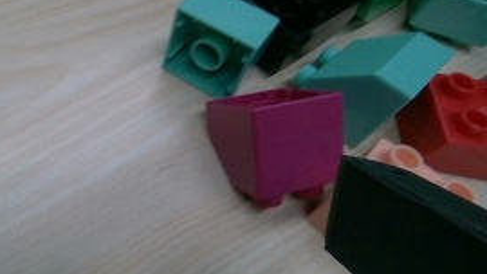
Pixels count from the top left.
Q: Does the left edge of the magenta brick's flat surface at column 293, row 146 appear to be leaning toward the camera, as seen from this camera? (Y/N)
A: Y
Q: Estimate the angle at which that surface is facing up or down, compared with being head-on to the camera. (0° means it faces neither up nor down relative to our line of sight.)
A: 14 degrees down
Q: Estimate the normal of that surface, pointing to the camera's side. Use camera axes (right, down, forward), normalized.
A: [0.49, 0.17, -0.85]
